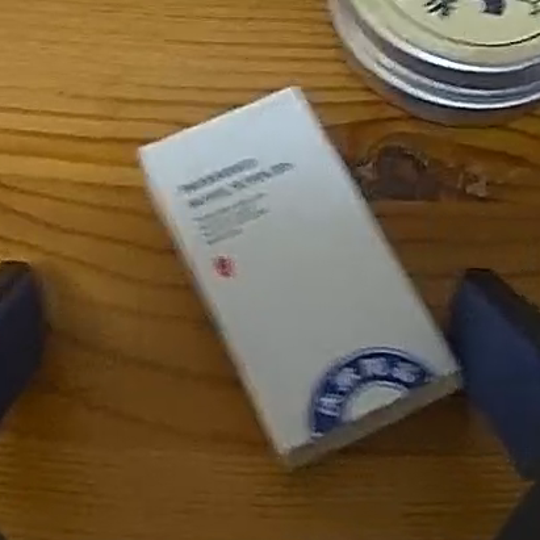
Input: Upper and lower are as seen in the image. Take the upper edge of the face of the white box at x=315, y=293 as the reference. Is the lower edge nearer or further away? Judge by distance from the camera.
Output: Nearer
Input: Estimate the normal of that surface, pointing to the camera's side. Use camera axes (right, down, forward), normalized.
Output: (0.00, -0.36, -0.93)
